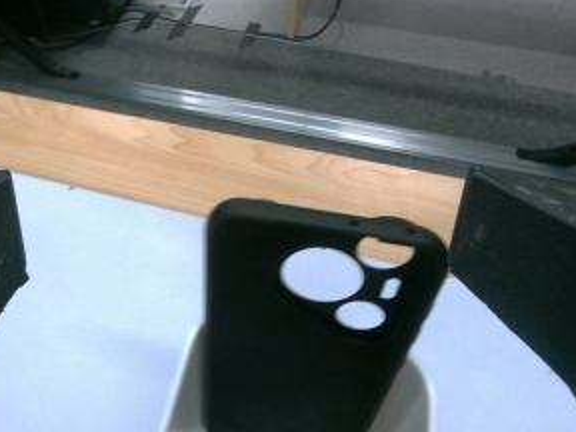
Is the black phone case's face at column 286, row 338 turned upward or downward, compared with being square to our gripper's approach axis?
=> downward
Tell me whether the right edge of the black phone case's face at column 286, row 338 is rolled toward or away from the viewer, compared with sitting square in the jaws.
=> toward the viewer
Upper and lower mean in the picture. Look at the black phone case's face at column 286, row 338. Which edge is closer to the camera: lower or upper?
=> the upper edge
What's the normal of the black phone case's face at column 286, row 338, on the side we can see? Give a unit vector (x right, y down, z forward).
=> x=0.01, y=0.59, z=-0.81
